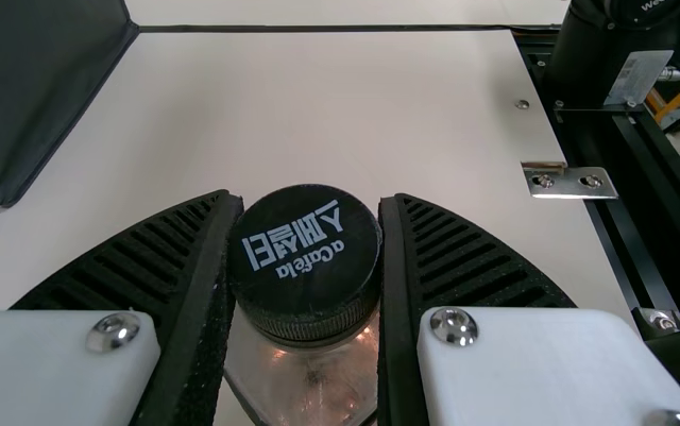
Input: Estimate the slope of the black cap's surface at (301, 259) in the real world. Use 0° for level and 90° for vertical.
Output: 4 deg.
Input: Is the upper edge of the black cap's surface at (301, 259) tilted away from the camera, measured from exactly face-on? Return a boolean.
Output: True
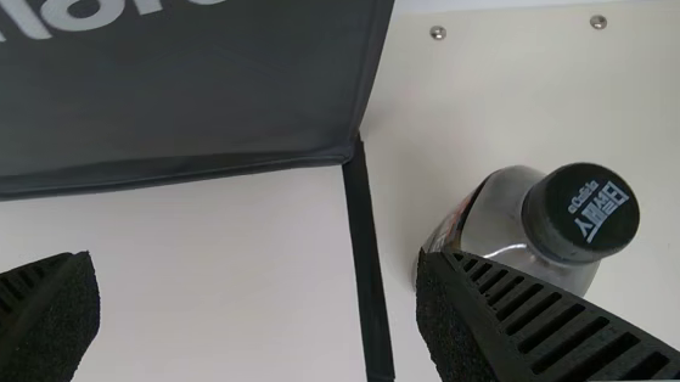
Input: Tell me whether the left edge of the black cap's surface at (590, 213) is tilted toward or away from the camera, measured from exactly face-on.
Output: Toward.
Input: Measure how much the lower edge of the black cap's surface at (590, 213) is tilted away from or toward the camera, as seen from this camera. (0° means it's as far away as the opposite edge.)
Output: 20 deg toward.
